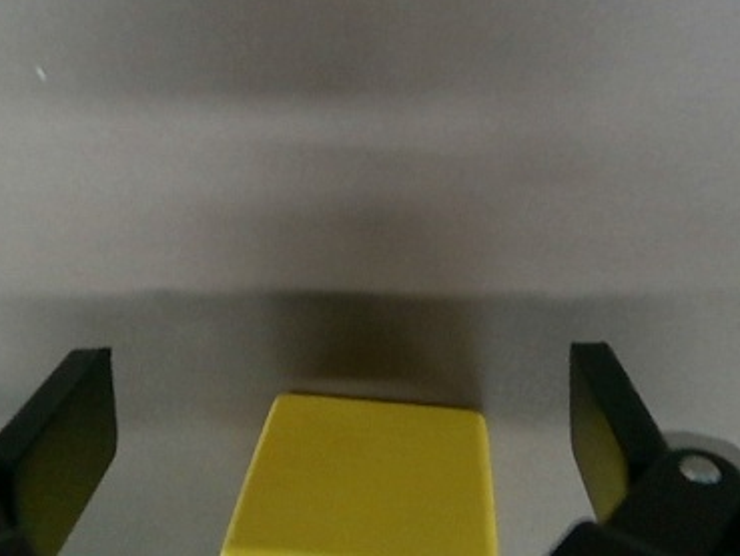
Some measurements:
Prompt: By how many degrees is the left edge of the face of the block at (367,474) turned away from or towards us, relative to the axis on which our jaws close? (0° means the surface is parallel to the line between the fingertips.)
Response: 5° towards.

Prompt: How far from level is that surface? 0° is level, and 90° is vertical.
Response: 87°.

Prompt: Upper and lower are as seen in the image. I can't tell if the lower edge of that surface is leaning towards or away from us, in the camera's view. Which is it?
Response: Towards.

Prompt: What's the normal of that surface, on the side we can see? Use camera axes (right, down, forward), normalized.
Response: [0.06, -0.87, -0.49]

